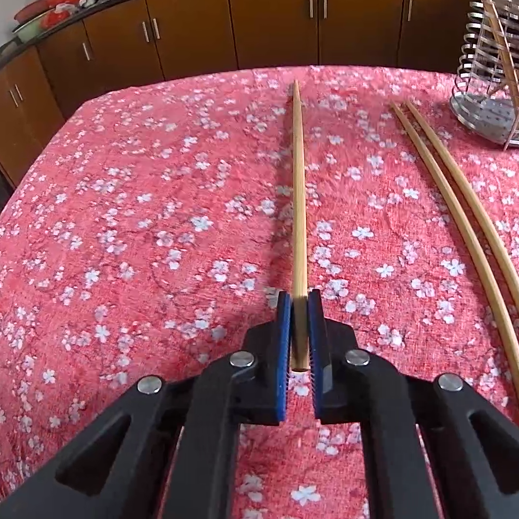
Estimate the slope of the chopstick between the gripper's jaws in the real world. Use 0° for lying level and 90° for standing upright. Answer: 2°
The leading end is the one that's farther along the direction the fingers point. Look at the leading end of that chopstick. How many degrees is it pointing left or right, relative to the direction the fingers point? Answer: left by 1°
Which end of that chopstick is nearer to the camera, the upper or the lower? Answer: lower
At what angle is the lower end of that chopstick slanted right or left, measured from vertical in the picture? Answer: right by 1°
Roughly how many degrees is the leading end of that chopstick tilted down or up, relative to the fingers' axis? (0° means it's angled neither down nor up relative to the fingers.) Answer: up by 34°
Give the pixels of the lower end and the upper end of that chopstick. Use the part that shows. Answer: (301, 371) and (297, 80)
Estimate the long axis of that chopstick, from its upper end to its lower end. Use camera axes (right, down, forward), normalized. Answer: x=-0.07, y=0.82, z=-0.56
